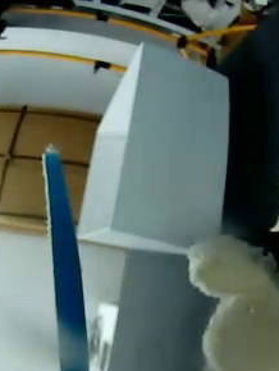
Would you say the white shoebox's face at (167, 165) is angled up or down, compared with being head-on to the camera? Up.
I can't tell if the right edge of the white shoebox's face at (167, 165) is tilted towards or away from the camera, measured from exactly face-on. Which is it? Away.
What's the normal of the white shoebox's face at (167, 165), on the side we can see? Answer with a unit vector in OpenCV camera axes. x=0.33, y=-0.20, z=-0.92
